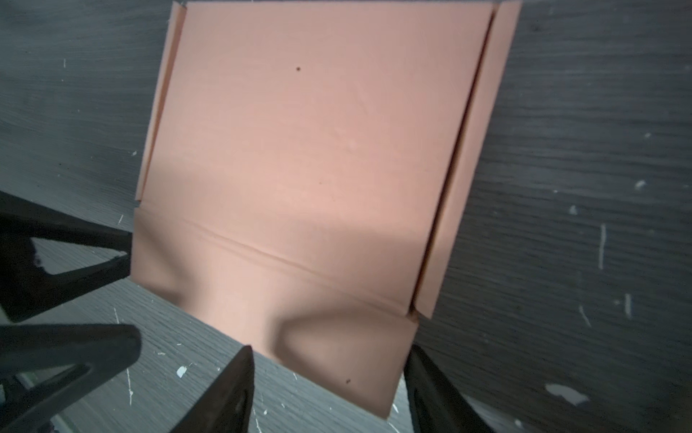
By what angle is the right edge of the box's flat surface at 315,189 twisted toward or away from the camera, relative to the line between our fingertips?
Toward the camera by 20°.
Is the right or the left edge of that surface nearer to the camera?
The right edge.
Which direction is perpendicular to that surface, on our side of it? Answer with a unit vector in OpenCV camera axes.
(-0.28, -0.02, -0.96)
